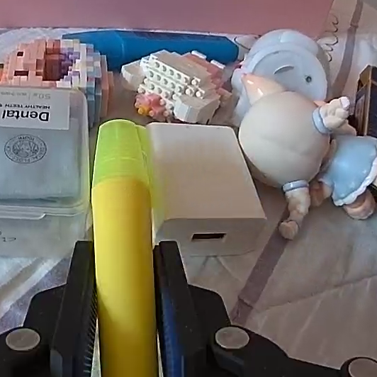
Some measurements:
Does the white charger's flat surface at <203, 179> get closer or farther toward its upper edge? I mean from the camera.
farther
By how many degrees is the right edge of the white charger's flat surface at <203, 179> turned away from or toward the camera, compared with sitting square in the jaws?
7° away
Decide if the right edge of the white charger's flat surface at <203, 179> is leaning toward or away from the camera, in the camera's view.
away
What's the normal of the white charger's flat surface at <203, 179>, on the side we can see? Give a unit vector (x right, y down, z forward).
[0.24, -0.67, -0.71]
